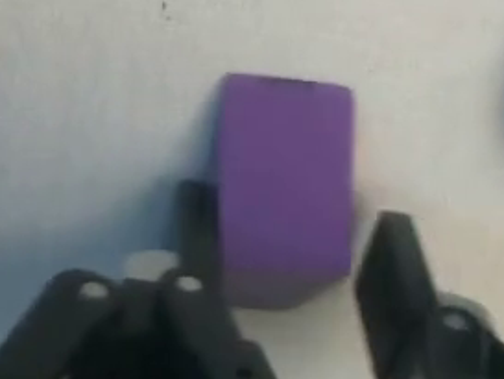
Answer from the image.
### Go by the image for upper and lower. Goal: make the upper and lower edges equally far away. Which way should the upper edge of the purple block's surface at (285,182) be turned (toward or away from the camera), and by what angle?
Turn it 10 degrees toward the camera

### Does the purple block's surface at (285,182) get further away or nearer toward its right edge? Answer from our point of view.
Further away

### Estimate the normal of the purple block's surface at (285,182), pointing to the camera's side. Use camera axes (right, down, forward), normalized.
(0.25, -0.16, -0.96)

